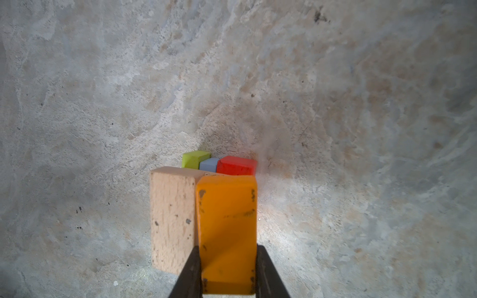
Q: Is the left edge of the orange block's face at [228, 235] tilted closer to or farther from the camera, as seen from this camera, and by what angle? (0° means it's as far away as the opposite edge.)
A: farther by 5°
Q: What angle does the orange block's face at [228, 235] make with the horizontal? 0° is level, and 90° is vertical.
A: 10°
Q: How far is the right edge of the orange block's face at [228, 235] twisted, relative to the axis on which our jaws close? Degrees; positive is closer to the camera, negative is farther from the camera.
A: 5
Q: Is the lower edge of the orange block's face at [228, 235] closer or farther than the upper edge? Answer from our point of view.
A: farther
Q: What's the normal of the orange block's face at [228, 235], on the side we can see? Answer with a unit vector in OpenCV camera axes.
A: [-0.02, 0.07, -1.00]
